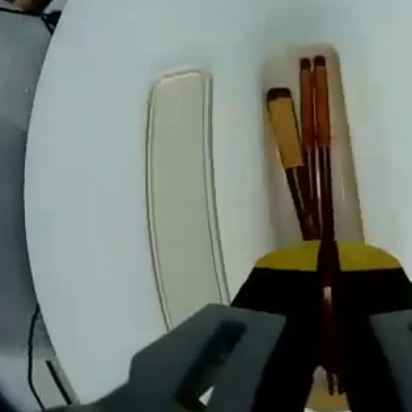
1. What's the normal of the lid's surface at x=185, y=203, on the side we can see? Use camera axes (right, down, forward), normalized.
x=-0.43, y=-0.03, z=-0.90
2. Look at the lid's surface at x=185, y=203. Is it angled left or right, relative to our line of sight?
Left
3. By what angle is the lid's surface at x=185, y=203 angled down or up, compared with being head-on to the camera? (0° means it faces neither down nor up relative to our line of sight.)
3 degrees up
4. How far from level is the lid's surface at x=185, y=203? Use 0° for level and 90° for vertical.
0 degrees
